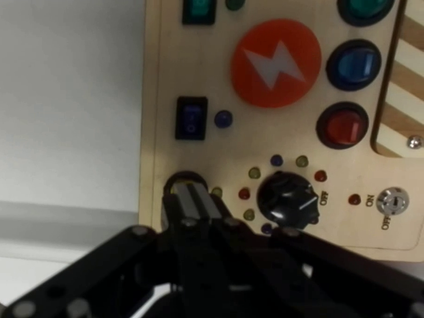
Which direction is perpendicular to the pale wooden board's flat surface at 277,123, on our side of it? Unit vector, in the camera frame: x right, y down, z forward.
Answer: (0.11, 0.25, -0.96)
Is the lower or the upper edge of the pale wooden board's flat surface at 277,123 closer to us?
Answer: the upper edge
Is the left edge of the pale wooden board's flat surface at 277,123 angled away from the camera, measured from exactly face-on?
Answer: no
